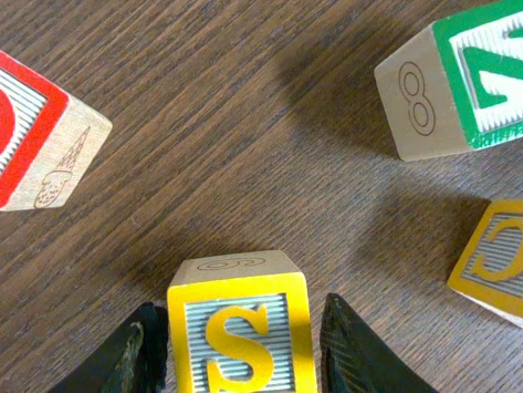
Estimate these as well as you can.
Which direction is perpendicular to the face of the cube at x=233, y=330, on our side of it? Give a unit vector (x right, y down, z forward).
[0.10, 0.02, -0.99]
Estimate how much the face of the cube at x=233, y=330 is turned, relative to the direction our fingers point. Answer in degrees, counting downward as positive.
-25
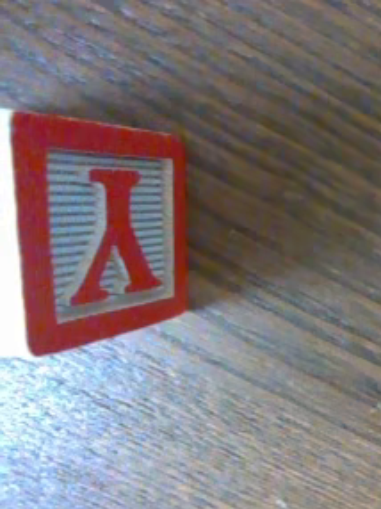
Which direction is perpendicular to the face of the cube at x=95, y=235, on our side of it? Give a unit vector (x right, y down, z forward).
[0.82, 0.08, -0.56]
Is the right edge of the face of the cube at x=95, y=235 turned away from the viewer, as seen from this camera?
yes
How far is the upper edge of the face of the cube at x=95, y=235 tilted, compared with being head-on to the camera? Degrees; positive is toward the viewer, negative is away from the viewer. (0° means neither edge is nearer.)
6
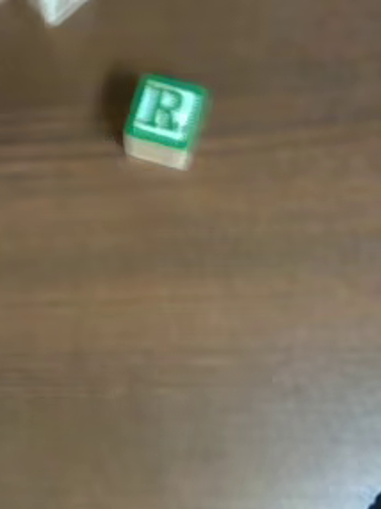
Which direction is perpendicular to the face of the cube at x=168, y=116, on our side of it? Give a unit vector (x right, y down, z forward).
[0.03, -0.14, -0.99]
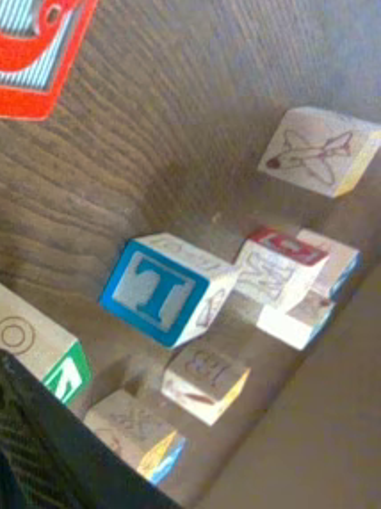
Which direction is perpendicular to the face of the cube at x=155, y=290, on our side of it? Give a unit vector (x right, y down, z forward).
[-0.37, 0.07, -0.93]
